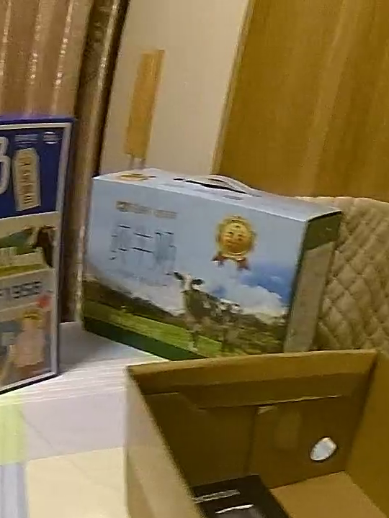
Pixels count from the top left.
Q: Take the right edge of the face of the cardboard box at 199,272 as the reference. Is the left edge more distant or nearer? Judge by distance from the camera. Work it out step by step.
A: Normal (right, down, forward): x=-0.51, y=0.16, z=-0.85
Result: More distant
